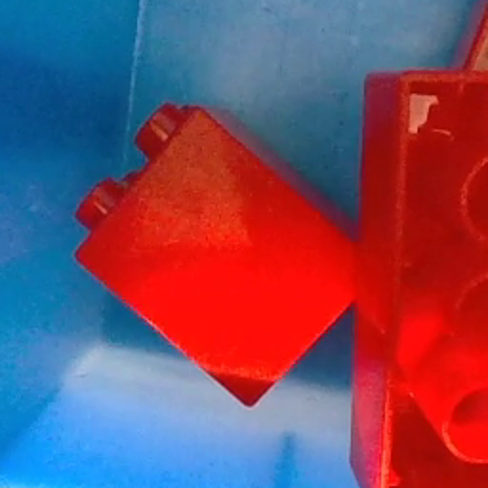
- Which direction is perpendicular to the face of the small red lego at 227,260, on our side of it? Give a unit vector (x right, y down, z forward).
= [-0.03, 0.14, -0.99]
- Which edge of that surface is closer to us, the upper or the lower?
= Upper
